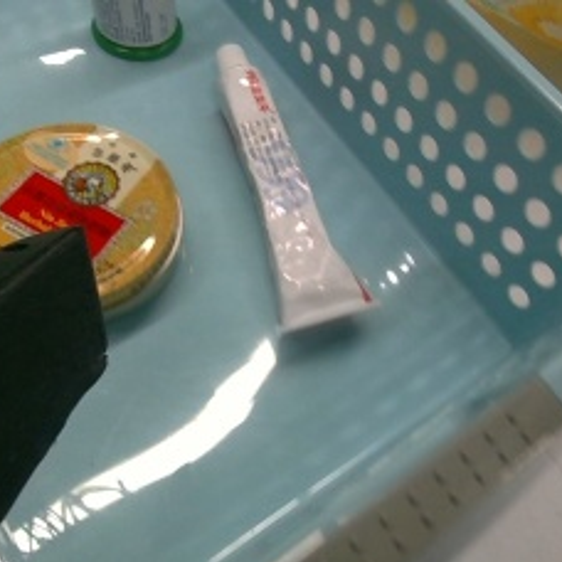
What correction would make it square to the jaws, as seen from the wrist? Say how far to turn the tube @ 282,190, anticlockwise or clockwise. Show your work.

Ends: upper 226,44; lower 332,321
Axis, lower to upper (right, down, forward): [-0.31, -0.88, 0.37]
Fingers: [0.08, -0.27, 0.96]
Result: turn it 24 deg clockwise

